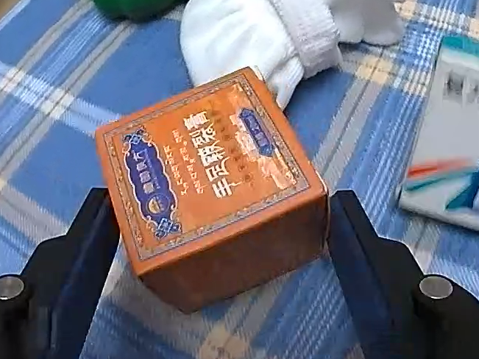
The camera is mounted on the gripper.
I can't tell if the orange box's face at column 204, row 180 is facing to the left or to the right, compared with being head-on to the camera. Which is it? left
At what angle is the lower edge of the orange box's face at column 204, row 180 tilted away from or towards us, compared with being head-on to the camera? towards by 28 degrees
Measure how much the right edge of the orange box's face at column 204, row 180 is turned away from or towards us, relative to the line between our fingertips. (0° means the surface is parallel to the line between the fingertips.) towards by 11 degrees
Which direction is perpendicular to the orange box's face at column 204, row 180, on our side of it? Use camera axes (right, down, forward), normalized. x=-0.16, y=-0.46, z=-0.87
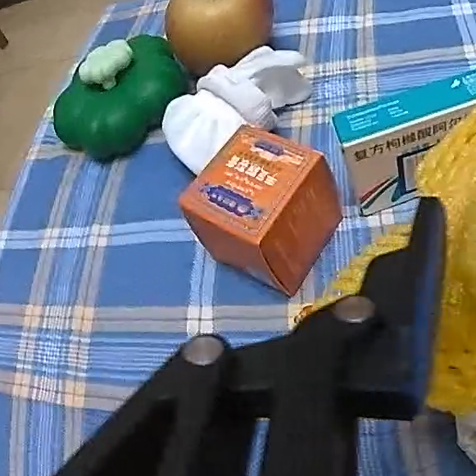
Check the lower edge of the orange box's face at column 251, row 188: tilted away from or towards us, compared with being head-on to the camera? towards
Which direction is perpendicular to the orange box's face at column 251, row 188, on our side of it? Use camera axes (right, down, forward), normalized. x=-0.34, y=-0.49, z=-0.80
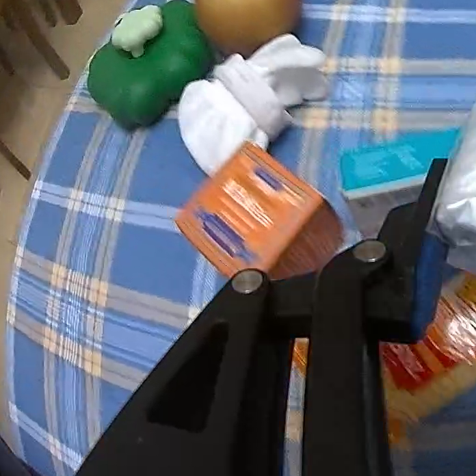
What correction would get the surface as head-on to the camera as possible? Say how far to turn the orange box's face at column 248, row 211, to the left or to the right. turn it right by 23 degrees
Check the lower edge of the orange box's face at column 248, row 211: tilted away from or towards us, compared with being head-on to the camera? towards
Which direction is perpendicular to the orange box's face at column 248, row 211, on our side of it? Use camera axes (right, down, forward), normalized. x=-0.39, y=-0.32, z=-0.86
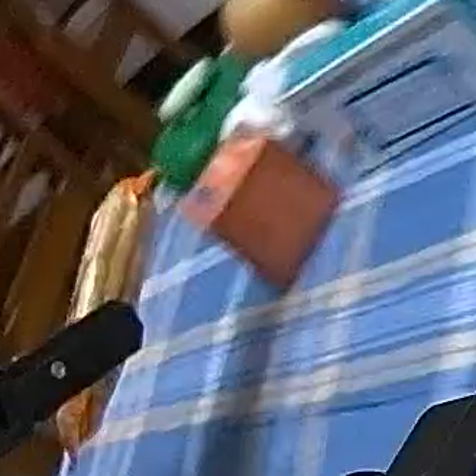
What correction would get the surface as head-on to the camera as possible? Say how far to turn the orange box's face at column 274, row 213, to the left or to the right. turn it left by 18 degrees
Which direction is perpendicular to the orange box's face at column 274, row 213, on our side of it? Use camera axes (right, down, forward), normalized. x=0.27, y=0.23, z=-0.94
